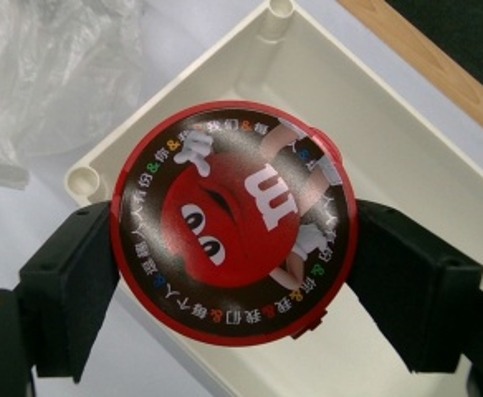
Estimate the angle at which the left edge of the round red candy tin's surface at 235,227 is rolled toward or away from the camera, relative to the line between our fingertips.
3 degrees away
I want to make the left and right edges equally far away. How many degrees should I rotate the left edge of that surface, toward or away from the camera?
turn it 3 degrees away from the camera
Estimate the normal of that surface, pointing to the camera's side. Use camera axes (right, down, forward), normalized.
x=0.07, y=0.00, z=-1.00
